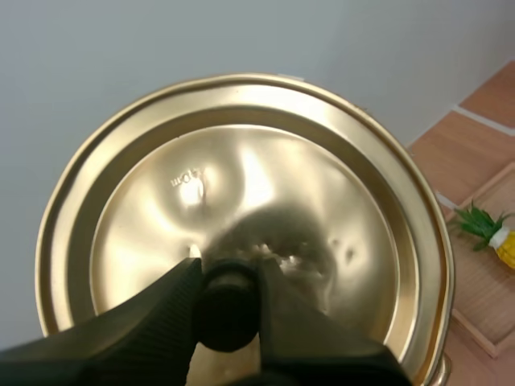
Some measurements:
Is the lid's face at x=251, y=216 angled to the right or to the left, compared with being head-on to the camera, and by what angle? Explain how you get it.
Normal (right, down, forward): [-0.08, 0.04, -1.00]
Result: 6 degrees left
